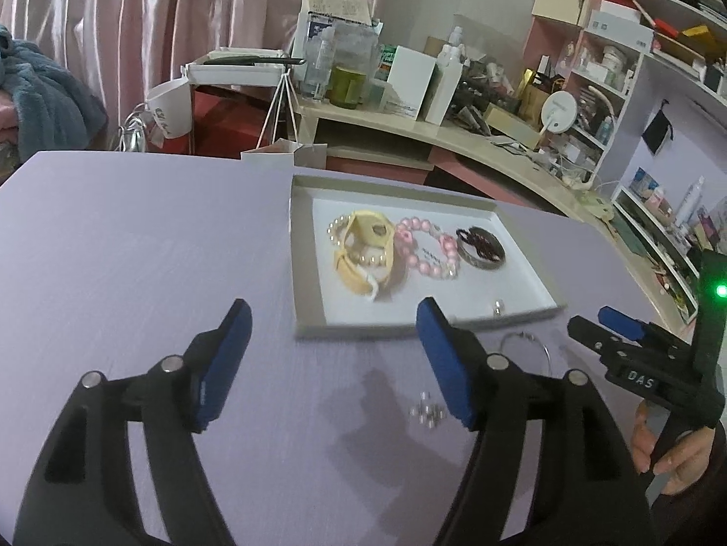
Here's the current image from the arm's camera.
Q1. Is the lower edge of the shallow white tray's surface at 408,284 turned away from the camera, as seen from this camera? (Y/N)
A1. N

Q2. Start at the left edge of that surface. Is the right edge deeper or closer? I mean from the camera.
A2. Deeper

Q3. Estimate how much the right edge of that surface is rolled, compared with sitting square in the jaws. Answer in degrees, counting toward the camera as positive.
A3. -11

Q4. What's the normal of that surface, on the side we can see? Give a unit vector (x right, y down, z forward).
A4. x=0.27, y=-0.65, z=-0.71

